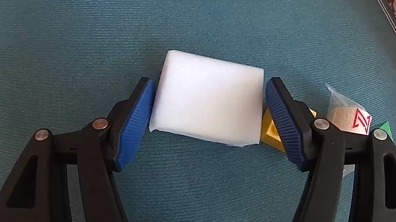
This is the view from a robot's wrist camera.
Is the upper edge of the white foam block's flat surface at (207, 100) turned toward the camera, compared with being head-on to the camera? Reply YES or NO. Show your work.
Normal (right, down, forward): (0.17, -0.14, -0.98)
Result: NO
